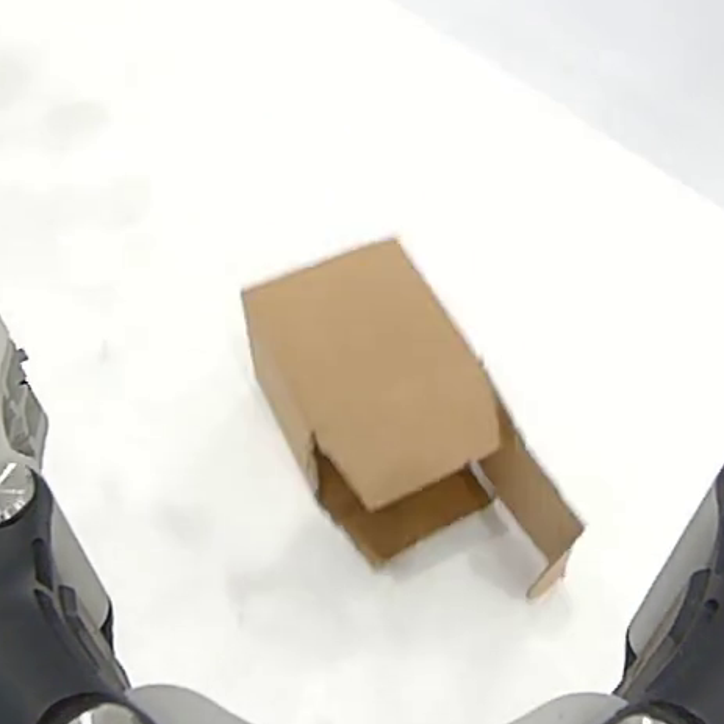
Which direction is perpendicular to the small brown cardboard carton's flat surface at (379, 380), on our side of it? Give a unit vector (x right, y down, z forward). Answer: x=0.00, y=-0.46, z=-0.89
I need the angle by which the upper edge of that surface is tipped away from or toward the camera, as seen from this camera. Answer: 26 degrees away.
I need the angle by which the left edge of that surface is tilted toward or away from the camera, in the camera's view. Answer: 1 degree toward.
